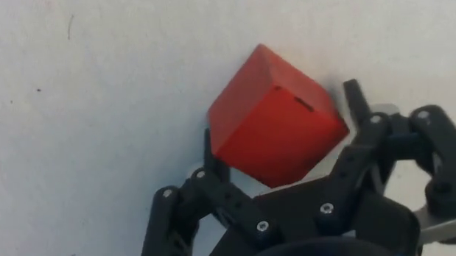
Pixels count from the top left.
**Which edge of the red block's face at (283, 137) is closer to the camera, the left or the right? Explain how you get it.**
Normal (right, down, forward): [0.08, 0.51, -0.86]
Result: left

